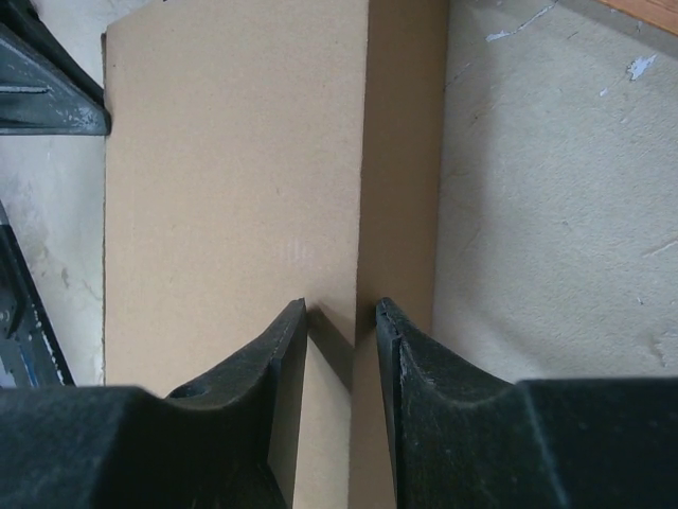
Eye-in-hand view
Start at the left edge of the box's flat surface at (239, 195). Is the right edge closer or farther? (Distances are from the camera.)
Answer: Closer
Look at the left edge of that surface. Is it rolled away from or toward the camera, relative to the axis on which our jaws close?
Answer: Away
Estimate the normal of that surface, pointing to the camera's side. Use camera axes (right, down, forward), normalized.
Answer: [-0.60, 0.03, -0.80]
